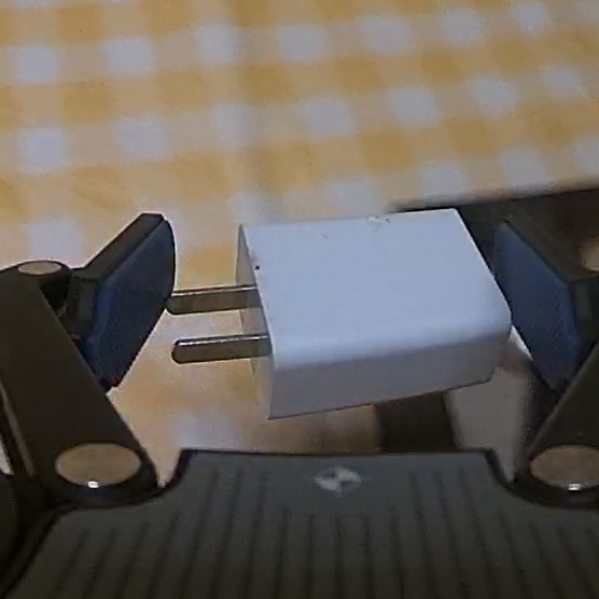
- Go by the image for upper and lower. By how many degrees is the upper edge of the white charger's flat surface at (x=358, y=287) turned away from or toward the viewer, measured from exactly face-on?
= 41 degrees away from the viewer
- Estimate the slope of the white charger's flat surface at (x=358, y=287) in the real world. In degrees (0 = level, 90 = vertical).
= 24 degrees
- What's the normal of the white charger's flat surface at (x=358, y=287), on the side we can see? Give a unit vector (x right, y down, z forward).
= (0.03, -0.64, -0.77)
